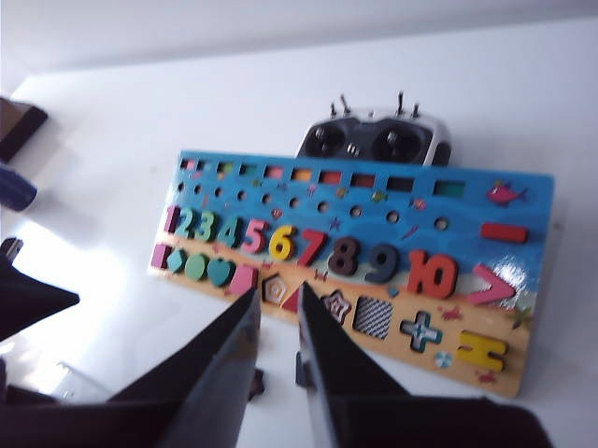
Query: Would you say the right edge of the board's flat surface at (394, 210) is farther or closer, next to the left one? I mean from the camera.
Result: Closer.
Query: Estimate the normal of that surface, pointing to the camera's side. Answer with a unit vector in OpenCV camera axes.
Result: x=-0.52, y=-0.20, z=-0.83
